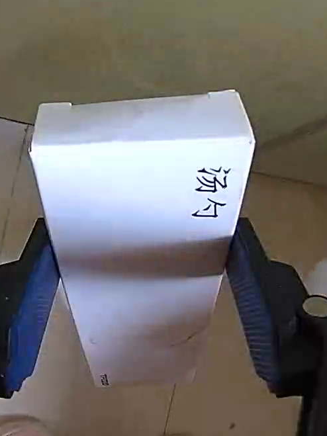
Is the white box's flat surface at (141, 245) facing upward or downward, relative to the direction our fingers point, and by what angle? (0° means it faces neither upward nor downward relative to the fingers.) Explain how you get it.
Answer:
Normal (right, down, forward): [0.10, 0.72, -0.69]
Fingers: [-0.05, -0.47, 0.88]
Result: 18° down
